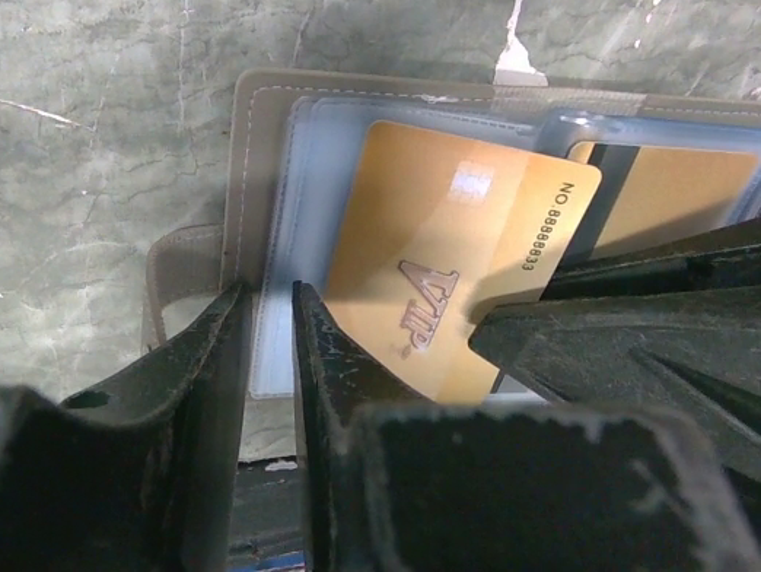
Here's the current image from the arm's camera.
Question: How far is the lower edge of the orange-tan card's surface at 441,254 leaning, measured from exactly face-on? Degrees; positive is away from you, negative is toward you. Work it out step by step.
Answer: Normal (right, down, forward): [0.05, 0.60, -0.80]
Result: 34

